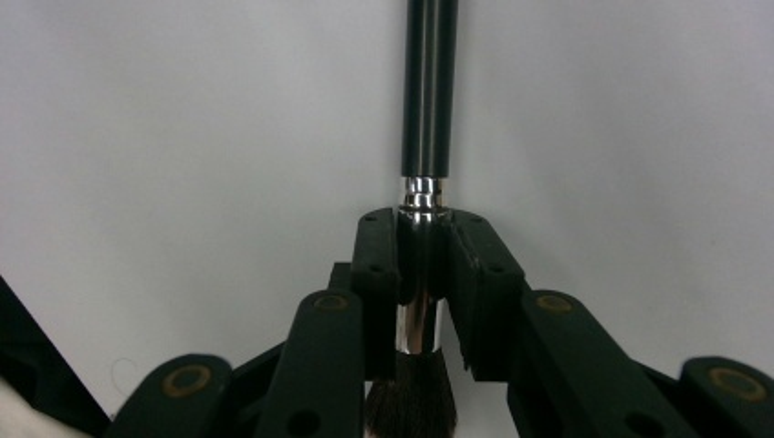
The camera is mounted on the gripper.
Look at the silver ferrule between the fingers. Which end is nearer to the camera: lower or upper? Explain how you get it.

Ends: upper (423, 178); lower (419, 353)
Axis, lower to upper (right, down, forward): x=0.01, y=-0.99, z=-0.16
Result: The upper end.

